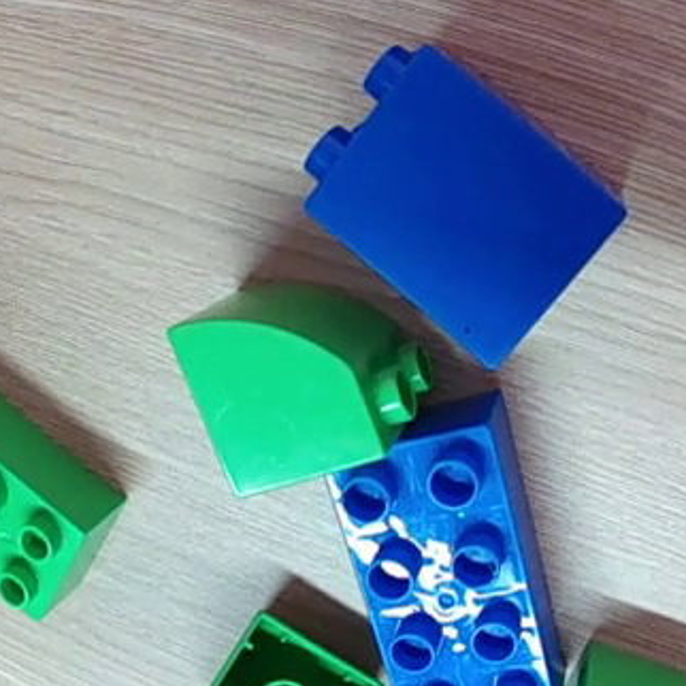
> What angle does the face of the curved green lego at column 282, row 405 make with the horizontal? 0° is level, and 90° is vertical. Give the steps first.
Normal (right, down, forward): [-0.28, 0.25, -0.93]
Up: [-0.28, 0.25, -0.93]
Result: 0 degrees
